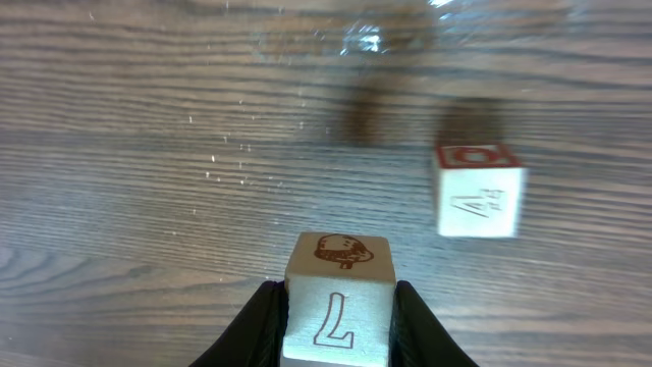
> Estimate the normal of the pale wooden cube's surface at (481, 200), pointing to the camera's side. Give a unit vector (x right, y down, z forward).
x=-0.21, y=0.34, z=-0.92
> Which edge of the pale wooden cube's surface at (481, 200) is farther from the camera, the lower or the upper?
lower
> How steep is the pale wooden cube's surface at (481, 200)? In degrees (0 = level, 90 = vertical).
4 degrees
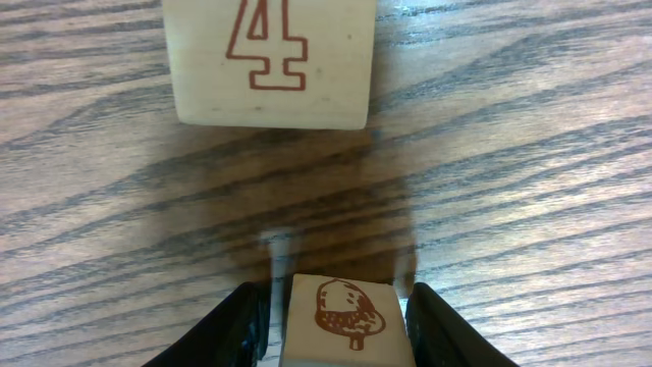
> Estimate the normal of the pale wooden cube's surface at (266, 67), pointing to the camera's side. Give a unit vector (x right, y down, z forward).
x=0.02, y=0.35, z=-0.93
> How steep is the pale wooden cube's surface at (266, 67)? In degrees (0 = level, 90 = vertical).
2 degrees
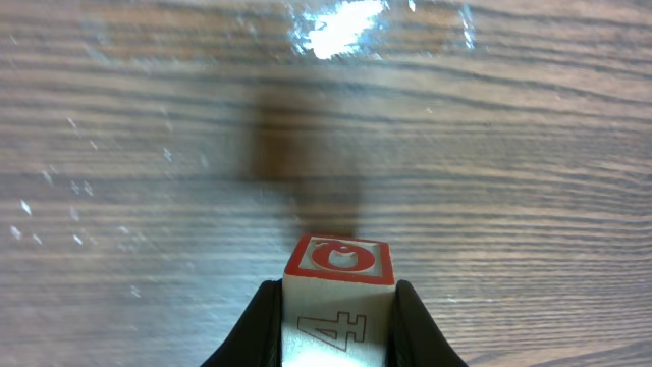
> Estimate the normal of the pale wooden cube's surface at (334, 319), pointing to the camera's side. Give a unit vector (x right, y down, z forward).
x=-0.04, y=0.12, z=-0.99
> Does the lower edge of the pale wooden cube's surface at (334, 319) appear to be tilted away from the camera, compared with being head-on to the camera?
yes
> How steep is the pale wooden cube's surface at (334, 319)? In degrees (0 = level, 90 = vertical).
12 degrees
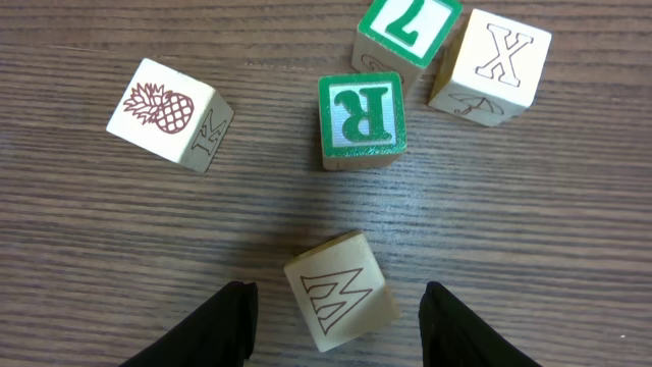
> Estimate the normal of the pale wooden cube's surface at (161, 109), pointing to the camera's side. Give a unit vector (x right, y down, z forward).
x=0.00, y=-0.10, z=-0.99
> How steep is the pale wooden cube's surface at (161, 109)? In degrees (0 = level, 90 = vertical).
1 degree
